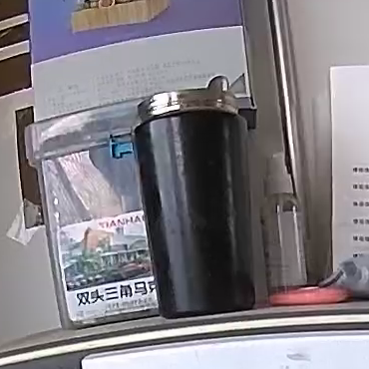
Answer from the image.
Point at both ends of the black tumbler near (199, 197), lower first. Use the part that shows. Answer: (209, 315) and (191, 82)
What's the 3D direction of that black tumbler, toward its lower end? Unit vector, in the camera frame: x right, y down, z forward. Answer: (0.09, 0.99, -0.15)
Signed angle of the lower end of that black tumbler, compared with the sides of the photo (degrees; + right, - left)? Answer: 5
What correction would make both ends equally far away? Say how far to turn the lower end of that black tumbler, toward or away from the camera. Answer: turn it 7 degrees away from the camera
